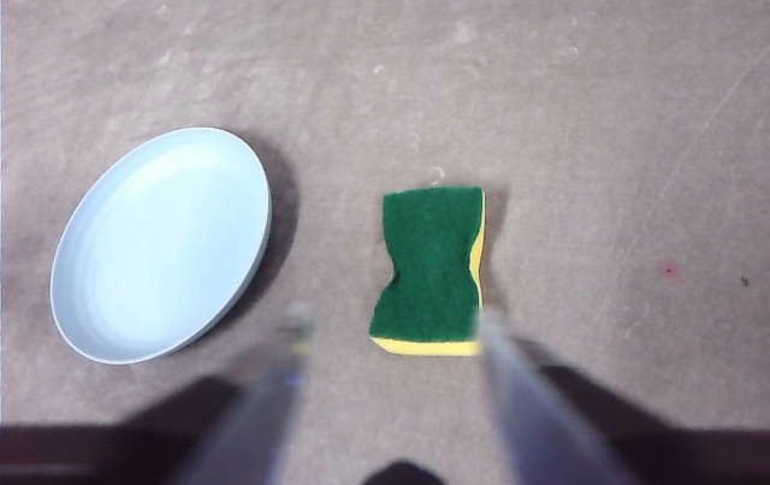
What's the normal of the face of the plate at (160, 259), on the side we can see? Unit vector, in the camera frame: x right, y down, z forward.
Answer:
x=-0.35, y=-0.38, z=-0.86
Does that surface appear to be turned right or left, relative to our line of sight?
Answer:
Left
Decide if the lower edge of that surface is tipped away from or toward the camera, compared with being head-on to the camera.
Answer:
Toward the camera
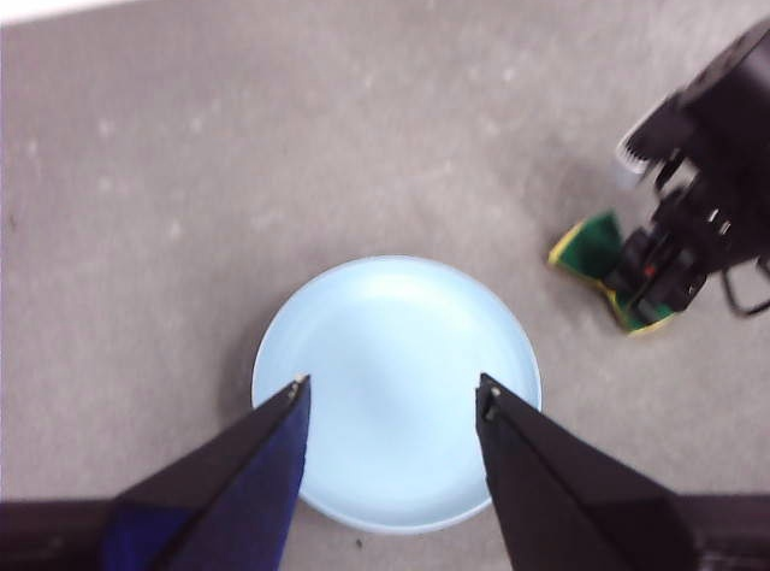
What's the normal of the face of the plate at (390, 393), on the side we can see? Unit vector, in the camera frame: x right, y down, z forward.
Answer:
x=0.05, y=-0.49, z=-0.87
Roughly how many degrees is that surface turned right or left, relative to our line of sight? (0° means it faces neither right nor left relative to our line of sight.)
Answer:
4 deg right
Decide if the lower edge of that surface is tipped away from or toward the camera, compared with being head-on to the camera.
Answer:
Toward the camera
